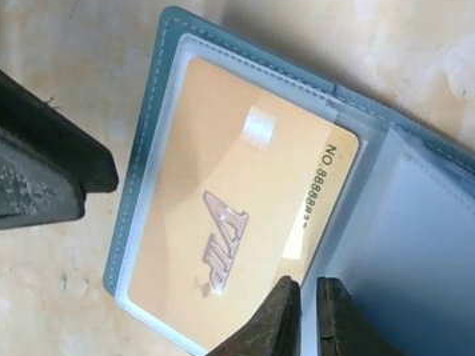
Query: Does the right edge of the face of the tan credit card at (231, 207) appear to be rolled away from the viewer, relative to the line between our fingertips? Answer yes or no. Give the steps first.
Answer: Normal (right, down, forward): (-0.63, 0.11, -0.77)
Line between the fingertips: (0.99, 0.00, -0.14)
Result: No
